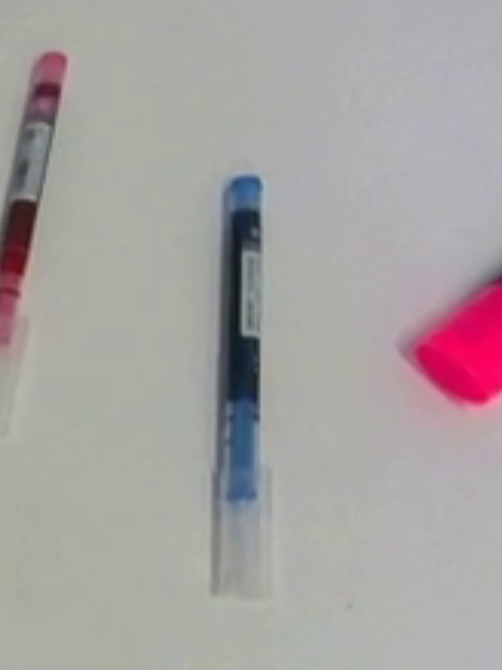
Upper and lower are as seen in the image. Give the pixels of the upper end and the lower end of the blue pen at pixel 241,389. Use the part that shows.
245,175 and 237,597

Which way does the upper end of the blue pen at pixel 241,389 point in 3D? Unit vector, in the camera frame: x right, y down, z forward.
(-0.02, -0.94, 0.34)

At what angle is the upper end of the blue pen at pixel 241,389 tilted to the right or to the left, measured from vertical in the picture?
to the right by 1°

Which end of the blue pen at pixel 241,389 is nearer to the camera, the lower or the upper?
the lower end

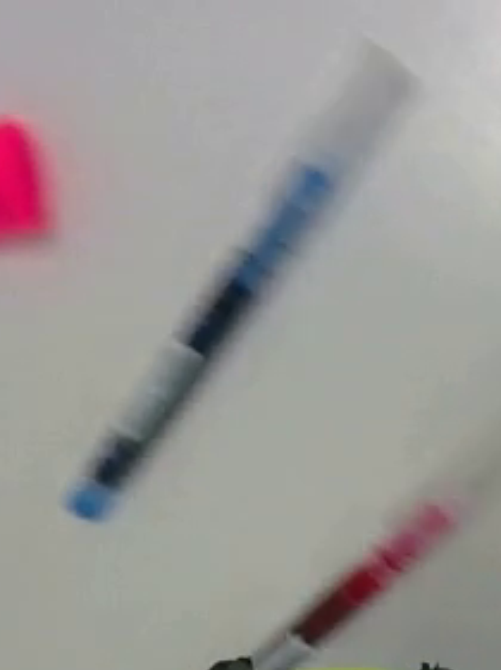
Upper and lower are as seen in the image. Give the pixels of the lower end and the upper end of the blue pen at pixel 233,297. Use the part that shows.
79,515 and 400,63

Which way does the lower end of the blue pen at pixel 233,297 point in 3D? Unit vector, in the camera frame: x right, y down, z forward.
(-0.59, 0.79, 0.17)

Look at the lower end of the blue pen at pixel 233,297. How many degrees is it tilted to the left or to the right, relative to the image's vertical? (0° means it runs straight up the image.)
to the left by 35°

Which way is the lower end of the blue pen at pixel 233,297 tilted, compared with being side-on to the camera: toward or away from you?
away from me

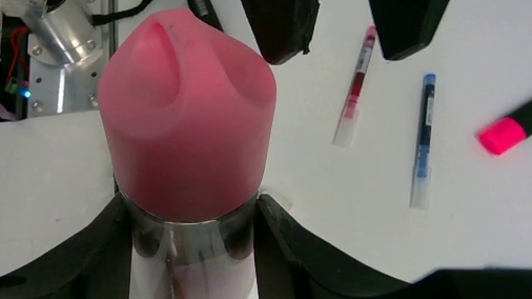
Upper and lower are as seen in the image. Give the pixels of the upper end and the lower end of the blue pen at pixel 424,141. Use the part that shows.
430,74 and 418,208

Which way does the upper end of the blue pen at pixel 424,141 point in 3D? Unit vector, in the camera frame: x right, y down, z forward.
(0.17, -0.95, 0.25)

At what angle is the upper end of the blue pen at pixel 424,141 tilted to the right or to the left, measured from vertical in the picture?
to the right by 5°

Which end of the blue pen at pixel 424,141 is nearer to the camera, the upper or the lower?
the lower end

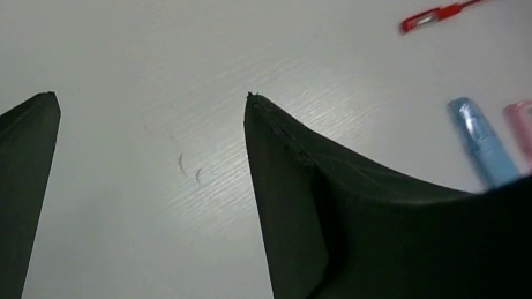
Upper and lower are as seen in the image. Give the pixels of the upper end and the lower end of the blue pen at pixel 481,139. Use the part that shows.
457,98 and 506,184

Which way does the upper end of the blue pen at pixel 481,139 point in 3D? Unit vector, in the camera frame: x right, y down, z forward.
(-0.33, -0.94, 0.13)

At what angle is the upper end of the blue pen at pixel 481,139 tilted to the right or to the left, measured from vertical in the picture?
to the left by 30°

